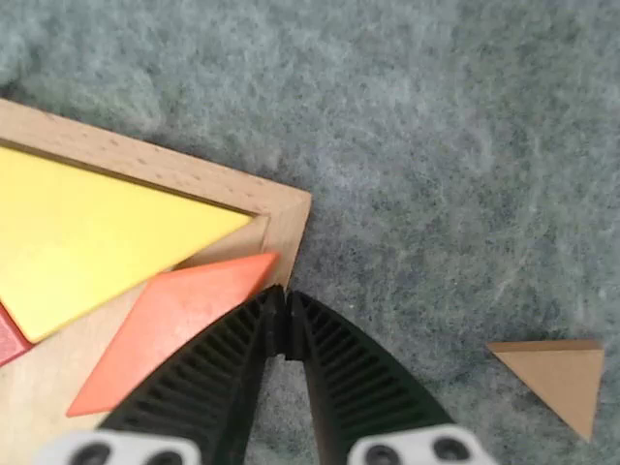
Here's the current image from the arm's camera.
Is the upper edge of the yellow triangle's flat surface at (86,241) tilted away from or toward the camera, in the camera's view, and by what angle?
6° toward
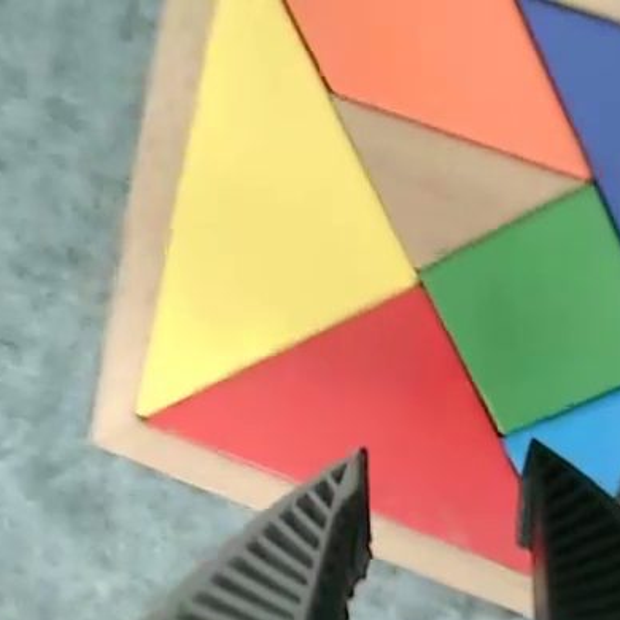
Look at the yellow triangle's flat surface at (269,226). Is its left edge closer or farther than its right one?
Farther
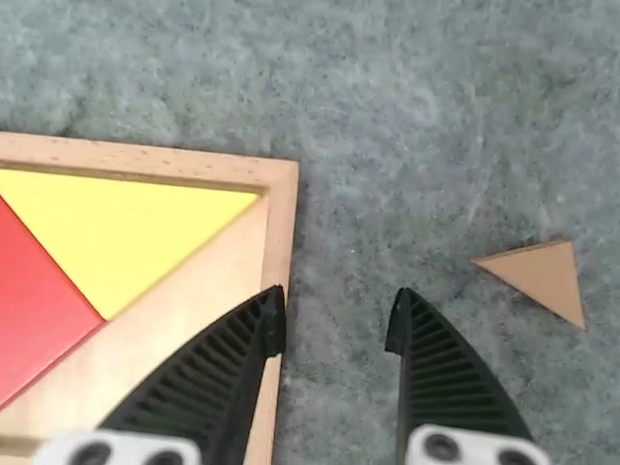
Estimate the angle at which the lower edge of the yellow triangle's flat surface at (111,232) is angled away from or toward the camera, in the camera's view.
1° away
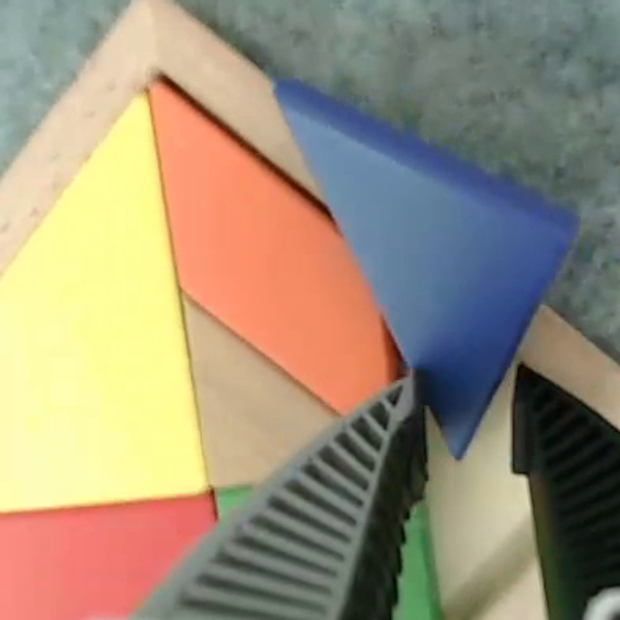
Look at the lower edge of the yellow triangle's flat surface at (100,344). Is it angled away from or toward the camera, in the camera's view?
Away
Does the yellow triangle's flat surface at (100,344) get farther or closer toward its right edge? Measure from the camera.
Closer
